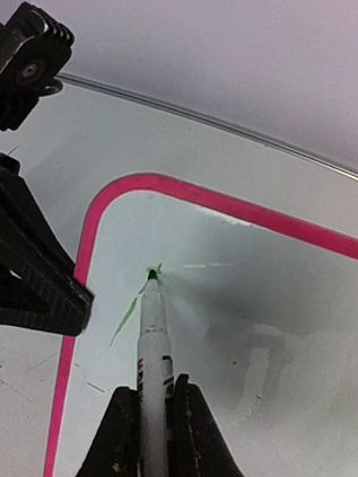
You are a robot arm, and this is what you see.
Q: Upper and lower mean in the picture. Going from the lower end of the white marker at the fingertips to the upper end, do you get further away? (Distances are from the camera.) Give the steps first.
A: Ends: upper (151,270); lower (158,476)
Axis, lower to upper (right, down, forward): x=-0.08, y=-0.41, z=0.91
Result: Yes
